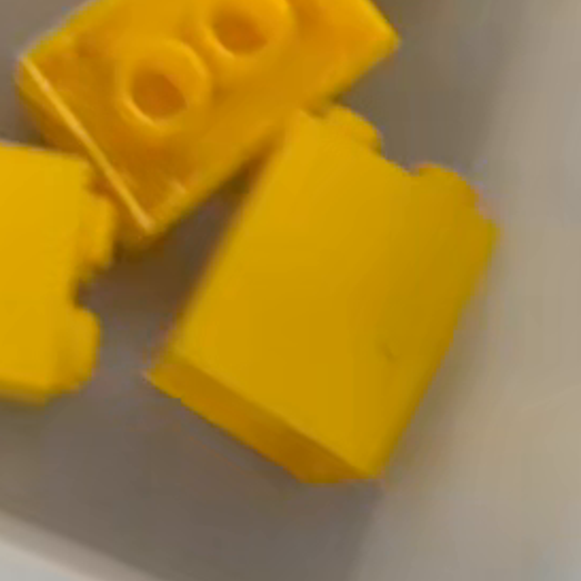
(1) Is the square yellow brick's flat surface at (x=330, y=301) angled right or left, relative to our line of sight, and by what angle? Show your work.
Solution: Normal (right, down, forward): (0.23, -0.15, -0.96)
Result: 15° right.
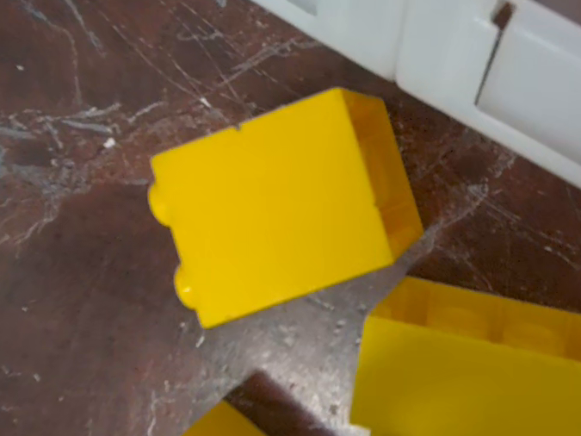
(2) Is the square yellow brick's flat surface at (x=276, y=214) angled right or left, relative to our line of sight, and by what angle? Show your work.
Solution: Normal (right, down, forward): (-0.39, 0.13, -0.91)
Result: 24° left.
